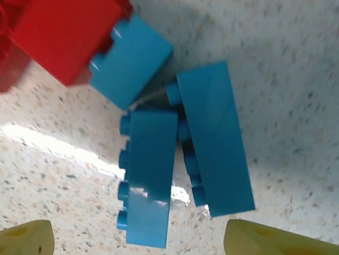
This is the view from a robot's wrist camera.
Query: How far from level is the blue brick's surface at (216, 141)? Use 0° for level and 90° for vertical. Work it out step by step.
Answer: Normal (right, down, forward): [0.00, 0.21, -0.98]
Up: [0.00, 0.20, -0.98]
Result: 0°
